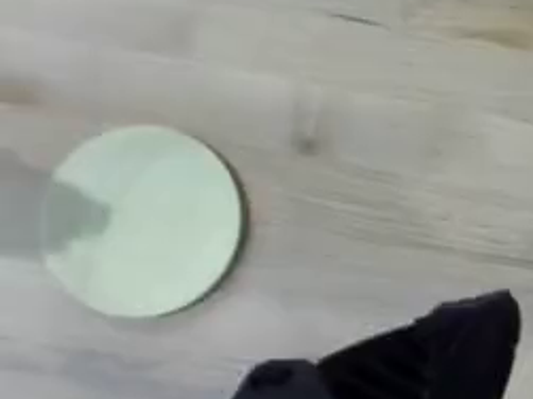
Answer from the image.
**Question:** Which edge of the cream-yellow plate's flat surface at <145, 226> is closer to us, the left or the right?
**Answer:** the right edge

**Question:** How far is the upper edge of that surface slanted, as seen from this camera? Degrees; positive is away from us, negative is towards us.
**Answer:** 7

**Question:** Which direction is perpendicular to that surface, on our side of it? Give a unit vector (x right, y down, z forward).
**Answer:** (-0.43, -0.13, -0.89)

